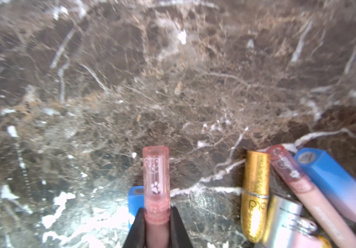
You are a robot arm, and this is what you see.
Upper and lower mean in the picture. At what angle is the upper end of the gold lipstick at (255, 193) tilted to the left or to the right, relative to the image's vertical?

right by 4 degrees

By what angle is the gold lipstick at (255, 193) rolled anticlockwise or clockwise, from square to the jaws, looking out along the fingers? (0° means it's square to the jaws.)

clockwise by 6 degrees

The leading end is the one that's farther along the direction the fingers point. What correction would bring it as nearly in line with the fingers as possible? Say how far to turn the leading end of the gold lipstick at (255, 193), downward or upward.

turn it down by 62 degrees

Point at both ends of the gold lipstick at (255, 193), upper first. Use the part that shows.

(258, 152) and (251, 242)

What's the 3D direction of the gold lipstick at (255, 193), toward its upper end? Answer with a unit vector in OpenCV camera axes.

x=0.10, y=-0.99, z=0.05

